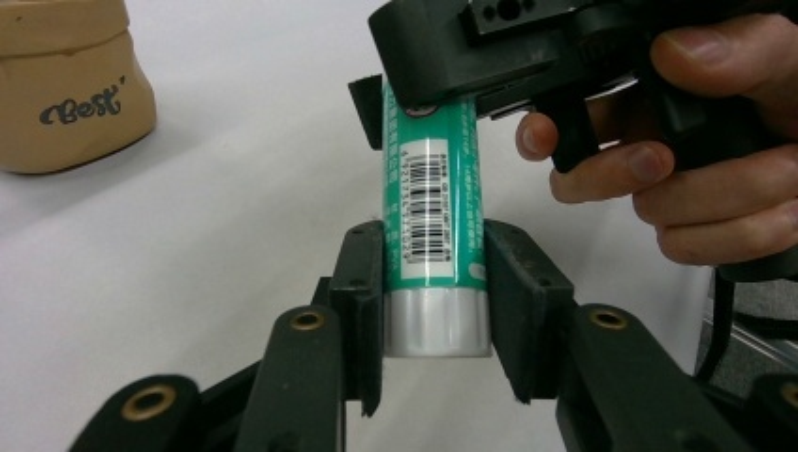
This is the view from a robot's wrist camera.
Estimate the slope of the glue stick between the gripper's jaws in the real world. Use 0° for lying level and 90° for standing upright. 26°
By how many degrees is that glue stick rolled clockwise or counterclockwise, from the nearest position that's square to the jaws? 1° CCW
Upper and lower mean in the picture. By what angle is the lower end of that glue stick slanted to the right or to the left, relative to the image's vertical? 2° right
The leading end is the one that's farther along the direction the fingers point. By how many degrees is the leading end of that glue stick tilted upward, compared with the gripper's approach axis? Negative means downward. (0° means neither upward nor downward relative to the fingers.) 57
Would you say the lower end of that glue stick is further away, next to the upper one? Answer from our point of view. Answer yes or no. no
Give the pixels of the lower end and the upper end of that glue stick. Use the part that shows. column 438, row 355 and column 427, row 82
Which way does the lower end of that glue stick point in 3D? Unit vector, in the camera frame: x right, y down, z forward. [0.02, 0.96, -0.27]
